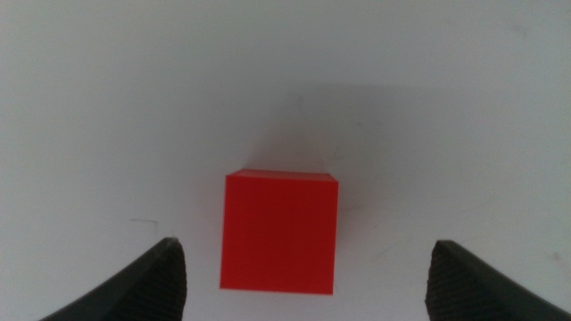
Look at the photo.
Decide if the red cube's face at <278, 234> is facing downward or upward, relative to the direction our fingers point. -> up
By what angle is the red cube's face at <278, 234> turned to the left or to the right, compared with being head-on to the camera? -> right by 1 deg
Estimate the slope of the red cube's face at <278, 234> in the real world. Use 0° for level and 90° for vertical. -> 2 deg
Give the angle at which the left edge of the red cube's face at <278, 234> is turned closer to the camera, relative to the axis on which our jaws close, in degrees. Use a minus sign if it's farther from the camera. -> 2
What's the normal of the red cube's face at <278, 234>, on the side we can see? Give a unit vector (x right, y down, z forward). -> [0.03, 0.03, -1.00]
